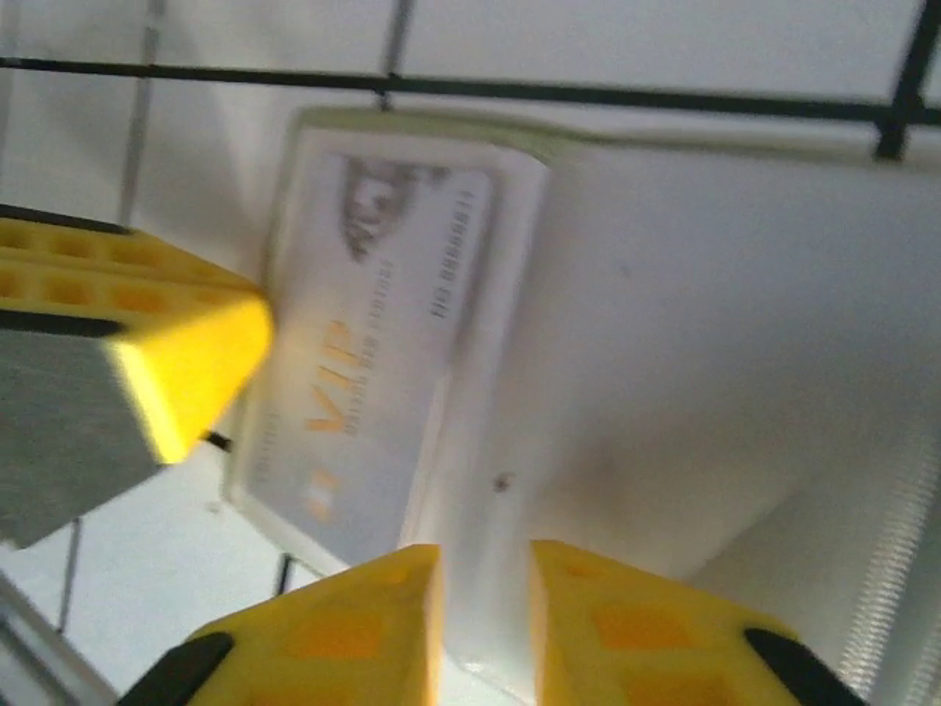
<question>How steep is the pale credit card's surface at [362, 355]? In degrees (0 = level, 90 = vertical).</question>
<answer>5 degrees</answer>
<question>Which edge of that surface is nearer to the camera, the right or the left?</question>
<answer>The right edge</answer>
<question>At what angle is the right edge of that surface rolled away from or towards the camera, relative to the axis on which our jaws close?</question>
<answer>Towards the camera by 33 degrees</answer>
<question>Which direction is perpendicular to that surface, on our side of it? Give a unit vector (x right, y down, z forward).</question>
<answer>x=-0.56, y=-0.05, z=-0.82</answer>
